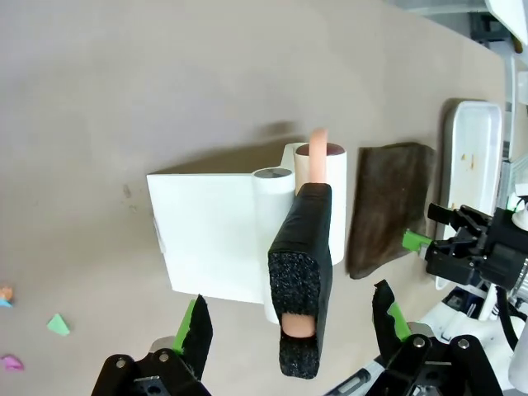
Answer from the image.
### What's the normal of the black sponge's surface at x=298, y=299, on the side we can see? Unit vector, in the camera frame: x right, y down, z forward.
(-0.21, 0.34, -0.92)

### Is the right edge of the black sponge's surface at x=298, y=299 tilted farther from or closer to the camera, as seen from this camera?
closer to the camera

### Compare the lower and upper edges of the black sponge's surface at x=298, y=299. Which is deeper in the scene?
the lower edge

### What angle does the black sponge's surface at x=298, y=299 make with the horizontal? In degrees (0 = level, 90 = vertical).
43°

